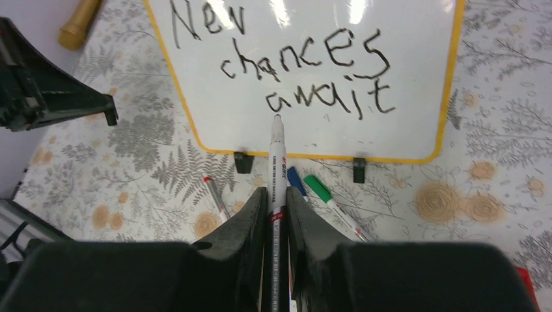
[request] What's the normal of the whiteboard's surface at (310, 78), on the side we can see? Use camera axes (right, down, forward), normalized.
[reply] x=-0.35, y=0.55, z=-0.76
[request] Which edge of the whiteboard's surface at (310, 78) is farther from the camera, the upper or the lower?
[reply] Lower.
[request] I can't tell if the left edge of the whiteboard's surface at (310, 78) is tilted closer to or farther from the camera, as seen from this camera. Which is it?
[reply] Farther.
